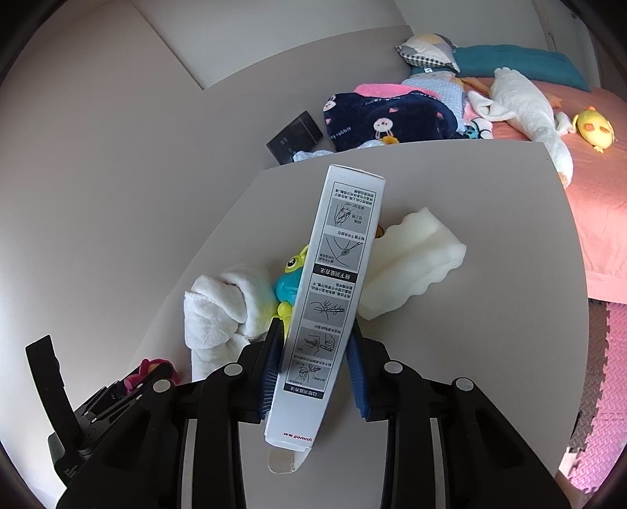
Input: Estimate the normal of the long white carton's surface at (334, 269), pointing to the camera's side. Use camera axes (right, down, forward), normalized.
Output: x=-0.08, y=0.01, z=-1.00
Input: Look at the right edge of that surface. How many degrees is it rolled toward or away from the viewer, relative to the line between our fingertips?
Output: 4 deg toward
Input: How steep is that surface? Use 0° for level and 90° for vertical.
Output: 48 deg
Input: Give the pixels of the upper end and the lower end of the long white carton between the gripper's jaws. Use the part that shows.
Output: (358, 169) and (284, 448)
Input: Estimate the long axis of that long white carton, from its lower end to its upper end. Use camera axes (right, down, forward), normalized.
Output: x=0.24, y=-0.97, z=0.01
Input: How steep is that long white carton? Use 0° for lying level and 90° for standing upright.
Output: 28 deg
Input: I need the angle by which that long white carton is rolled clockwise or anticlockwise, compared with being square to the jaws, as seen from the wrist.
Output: 14 deg clockwise
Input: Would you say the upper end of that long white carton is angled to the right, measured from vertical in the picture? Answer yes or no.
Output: Yes
